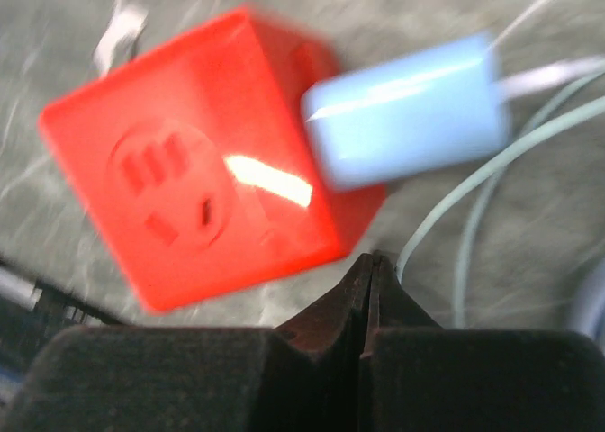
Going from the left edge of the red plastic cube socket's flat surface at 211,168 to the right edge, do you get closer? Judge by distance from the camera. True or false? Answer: True
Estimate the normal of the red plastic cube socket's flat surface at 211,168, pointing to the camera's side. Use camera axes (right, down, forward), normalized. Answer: (-0.34, 0.30, -0.89)
